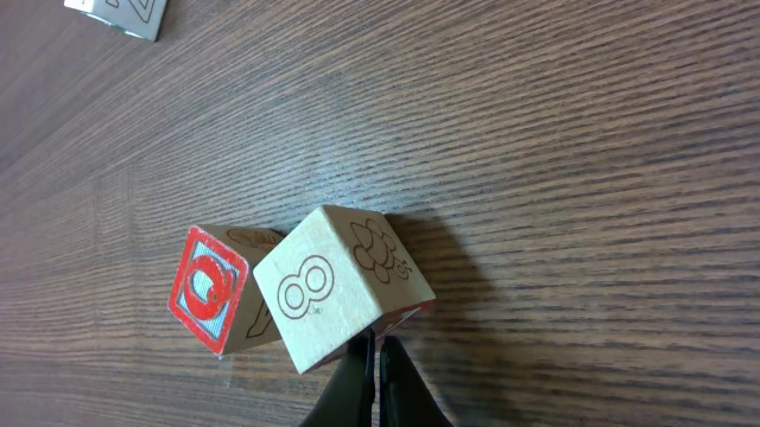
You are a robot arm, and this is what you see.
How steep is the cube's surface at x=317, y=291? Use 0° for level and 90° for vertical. 1 deg.
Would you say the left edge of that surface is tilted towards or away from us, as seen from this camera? Away.
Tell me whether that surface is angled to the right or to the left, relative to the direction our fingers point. Left.
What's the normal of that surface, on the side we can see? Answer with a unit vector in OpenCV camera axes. (-0.50, -0.05, -0.87)
